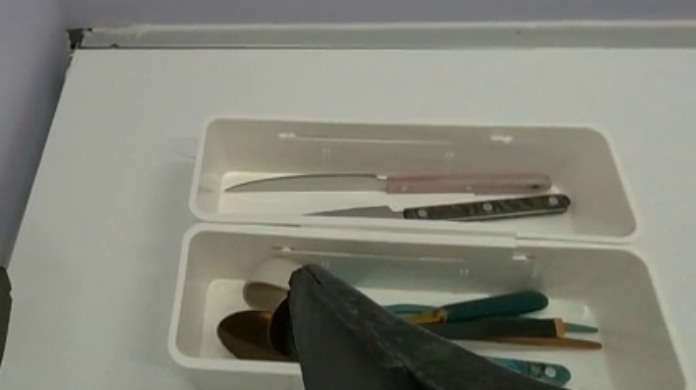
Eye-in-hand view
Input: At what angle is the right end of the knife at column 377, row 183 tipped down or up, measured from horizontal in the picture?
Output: 0°
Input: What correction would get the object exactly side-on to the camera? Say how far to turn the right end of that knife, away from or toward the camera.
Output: Turn it toward the camera by 9°
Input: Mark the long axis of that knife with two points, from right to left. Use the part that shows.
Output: column 551, row 183 and column 225, row 183
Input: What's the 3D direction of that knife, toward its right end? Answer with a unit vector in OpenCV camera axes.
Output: x=1.00, y=0.00, z=0.10
